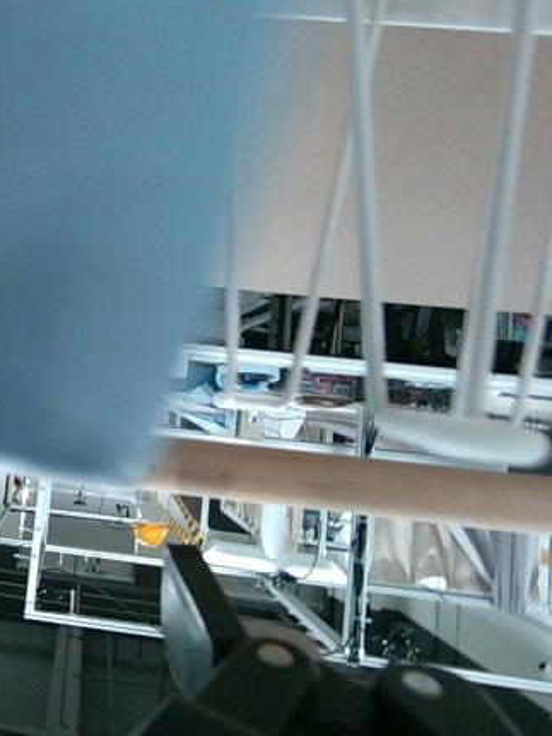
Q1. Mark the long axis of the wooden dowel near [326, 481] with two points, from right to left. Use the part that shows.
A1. [551, 512] and [149, 457]

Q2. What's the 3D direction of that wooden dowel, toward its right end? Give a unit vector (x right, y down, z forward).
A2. [0.95, 0.12, 0.29]

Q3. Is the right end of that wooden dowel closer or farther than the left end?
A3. farther

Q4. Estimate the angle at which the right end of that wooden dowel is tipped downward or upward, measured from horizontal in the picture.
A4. 8 degrees down

